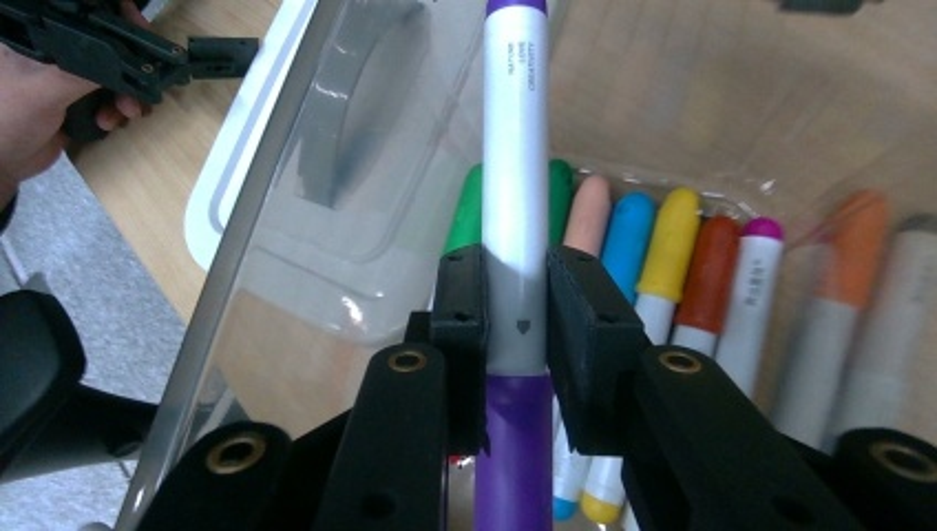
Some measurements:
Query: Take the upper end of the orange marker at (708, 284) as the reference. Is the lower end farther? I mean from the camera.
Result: No
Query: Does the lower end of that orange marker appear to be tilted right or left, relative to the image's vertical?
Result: Left
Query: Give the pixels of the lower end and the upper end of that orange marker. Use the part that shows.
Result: (693, 351) and (724, 217)
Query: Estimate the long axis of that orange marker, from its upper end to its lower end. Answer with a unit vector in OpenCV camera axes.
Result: [-0.30, 0.94, -0.15]
